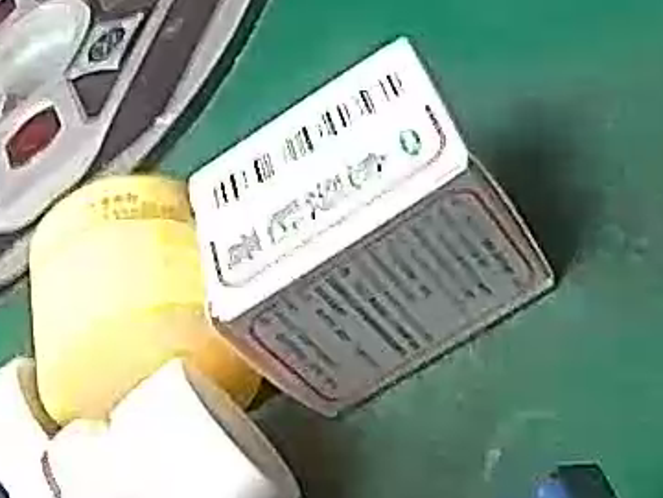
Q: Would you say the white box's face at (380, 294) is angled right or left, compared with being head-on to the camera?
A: right
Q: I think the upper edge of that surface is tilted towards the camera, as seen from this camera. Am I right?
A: yes
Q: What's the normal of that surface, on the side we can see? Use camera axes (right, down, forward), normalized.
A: [0.24, 0.64, -0.73]
